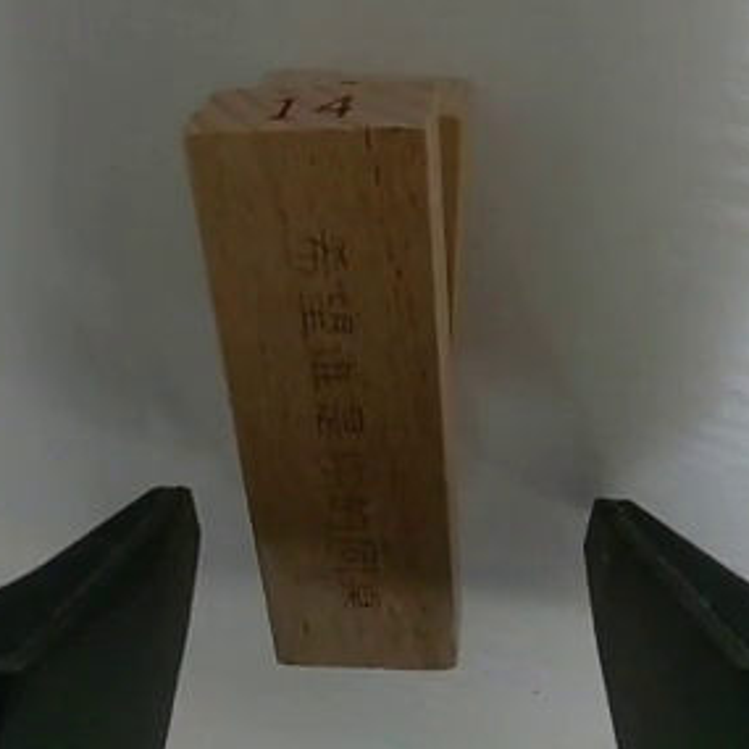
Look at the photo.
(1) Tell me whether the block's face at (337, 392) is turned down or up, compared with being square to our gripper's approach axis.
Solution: up
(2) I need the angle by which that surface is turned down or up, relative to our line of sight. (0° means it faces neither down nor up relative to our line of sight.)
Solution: down by 34°
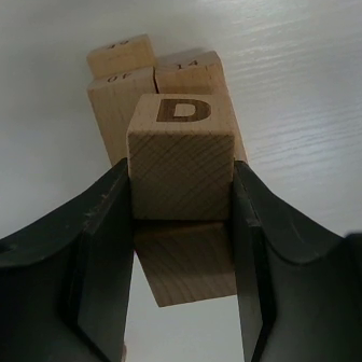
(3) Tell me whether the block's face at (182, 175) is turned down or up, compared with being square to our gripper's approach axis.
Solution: up
